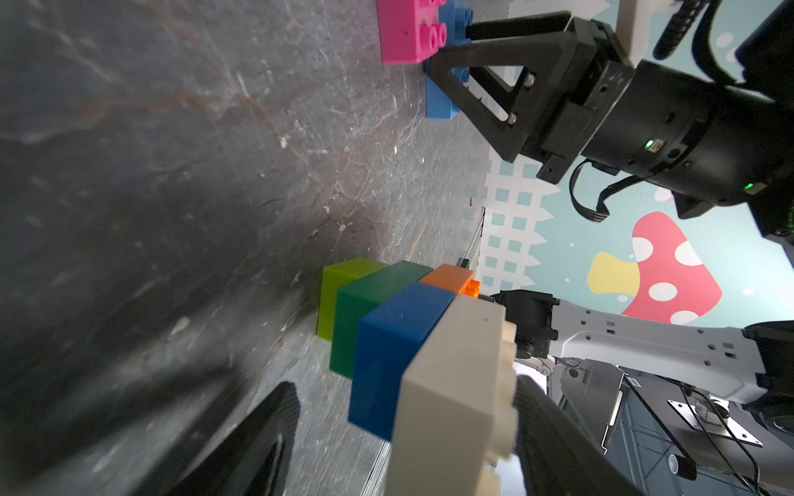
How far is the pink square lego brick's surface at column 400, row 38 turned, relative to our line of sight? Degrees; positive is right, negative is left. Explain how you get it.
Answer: Normal (right, down, forward): x=-0.31, y=0.68, z=-0.67
Result: -18
